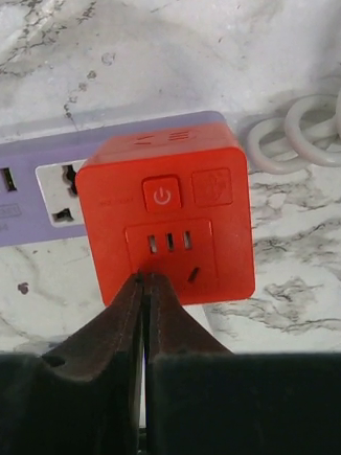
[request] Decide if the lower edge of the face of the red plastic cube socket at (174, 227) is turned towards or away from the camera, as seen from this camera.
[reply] away
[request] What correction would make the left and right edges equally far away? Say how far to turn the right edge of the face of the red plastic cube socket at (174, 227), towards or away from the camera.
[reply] turn it 2° away from the camera
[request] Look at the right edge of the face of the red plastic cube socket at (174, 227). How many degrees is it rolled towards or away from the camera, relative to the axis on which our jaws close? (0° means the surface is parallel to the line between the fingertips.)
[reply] 3° towards
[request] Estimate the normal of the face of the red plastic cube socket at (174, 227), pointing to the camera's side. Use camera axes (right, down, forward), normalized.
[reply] x=-0.04, y=0.35, z=-0.94
